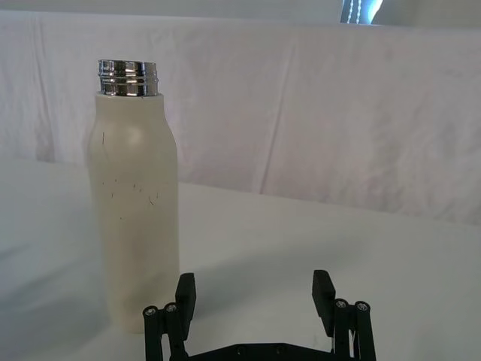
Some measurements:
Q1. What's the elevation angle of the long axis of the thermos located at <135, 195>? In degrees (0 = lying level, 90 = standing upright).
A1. 85 degrees

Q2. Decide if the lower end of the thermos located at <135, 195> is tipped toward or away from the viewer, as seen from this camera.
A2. away

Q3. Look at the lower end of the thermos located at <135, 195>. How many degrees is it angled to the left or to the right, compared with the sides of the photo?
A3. right by 5 degrees

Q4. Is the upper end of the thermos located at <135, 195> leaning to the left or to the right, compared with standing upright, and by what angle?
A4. 0 degrees

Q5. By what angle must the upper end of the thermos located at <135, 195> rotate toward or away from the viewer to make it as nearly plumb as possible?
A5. turn it toward the viewer by 5 degrees

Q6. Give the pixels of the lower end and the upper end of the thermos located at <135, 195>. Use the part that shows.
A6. <147, 330> and <124, 60>

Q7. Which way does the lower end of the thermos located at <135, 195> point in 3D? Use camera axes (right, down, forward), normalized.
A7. [-0.02, 0.96, 0.28]

